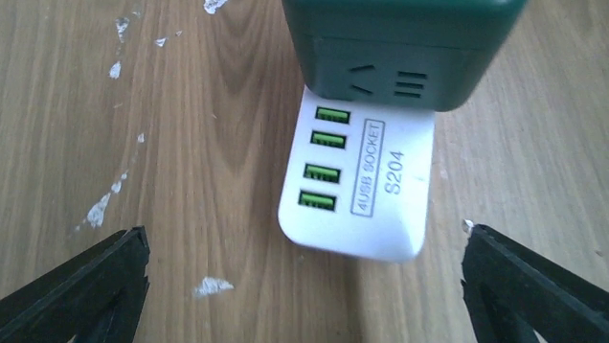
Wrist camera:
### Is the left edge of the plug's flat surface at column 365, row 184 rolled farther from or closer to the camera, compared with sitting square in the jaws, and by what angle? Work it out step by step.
Normal (right, down, forward): x=-0.07, y=-0.18, z=-0.98
Line between the fingertips: x=1.00, y=-0.01, z=0.00
Result: 4 deg farther from the camera

